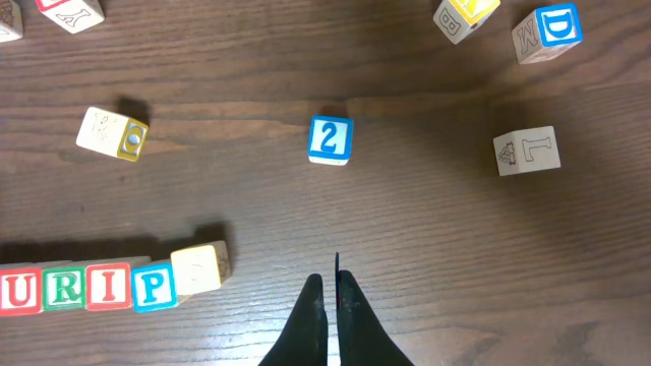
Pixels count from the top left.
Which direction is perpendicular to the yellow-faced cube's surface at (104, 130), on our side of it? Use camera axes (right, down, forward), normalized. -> (0.04, -0.07, -1.00)
